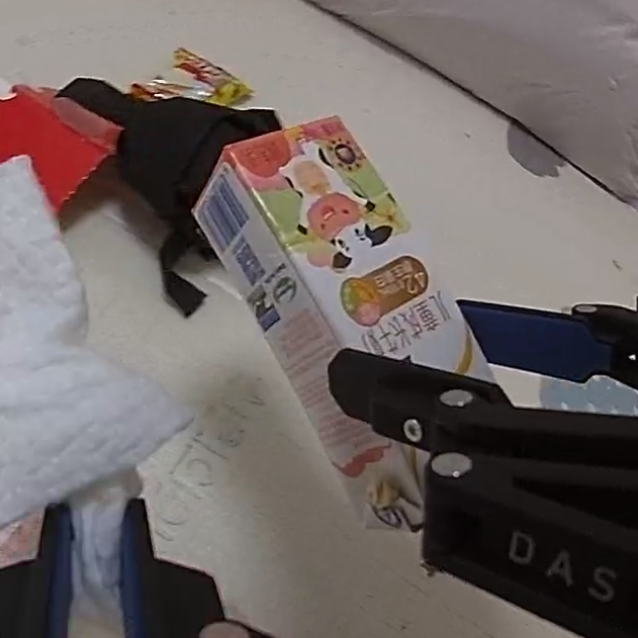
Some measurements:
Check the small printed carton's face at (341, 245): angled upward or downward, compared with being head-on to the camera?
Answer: up
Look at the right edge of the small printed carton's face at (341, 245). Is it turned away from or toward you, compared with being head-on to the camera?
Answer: away
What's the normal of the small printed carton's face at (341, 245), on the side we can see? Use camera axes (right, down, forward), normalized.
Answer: x=0.47, y=-0.30, z=-0.83
